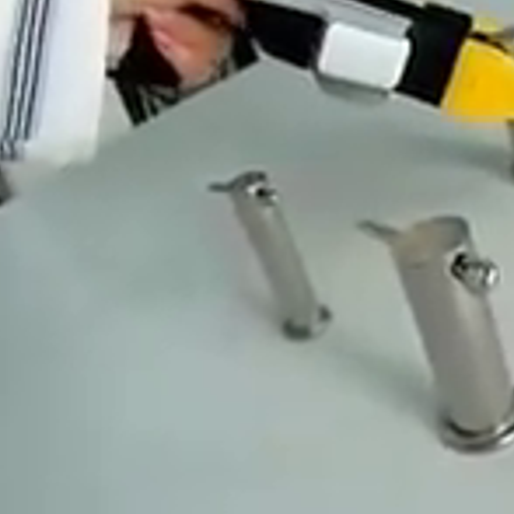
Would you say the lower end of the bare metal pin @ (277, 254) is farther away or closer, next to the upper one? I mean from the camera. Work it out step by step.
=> Ends: lower (314, 336); upper (240, 172)
Axis, upper to lower (right, down, forward): (0.37, 0.80, 0.48)
Result: Farther away.
